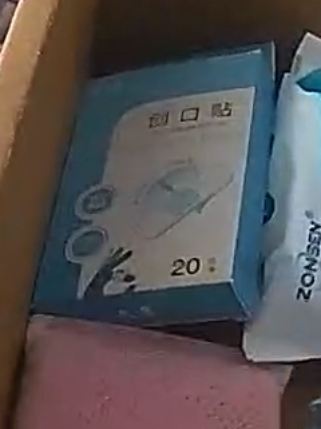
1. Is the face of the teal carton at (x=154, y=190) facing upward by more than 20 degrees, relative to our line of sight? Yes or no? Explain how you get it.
Normal (right, down, forward): [-0.32, -0.62, -0.72]
Result: yes
